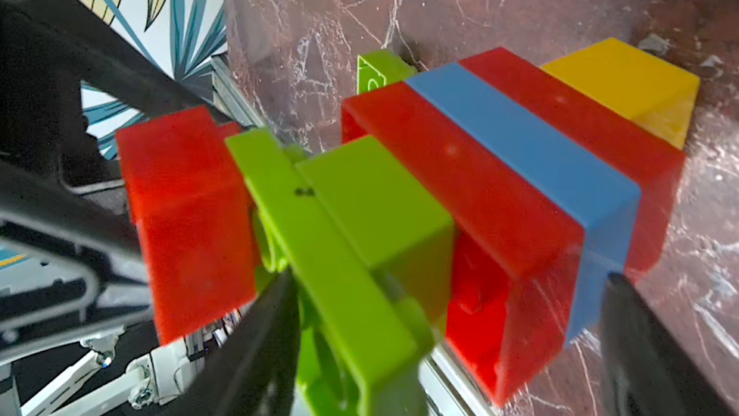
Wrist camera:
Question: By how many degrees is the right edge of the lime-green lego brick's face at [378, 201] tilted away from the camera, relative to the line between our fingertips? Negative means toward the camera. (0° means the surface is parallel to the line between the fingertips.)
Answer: 3

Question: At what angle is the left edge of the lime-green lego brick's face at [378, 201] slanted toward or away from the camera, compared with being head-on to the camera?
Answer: away by 1°

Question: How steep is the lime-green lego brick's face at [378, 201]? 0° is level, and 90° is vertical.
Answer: 87°

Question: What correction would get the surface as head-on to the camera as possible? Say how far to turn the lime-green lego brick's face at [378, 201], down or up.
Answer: turn it down by 48°

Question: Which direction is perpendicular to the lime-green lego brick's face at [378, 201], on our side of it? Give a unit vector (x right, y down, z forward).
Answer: (-0.02, -0.73, -0.68)

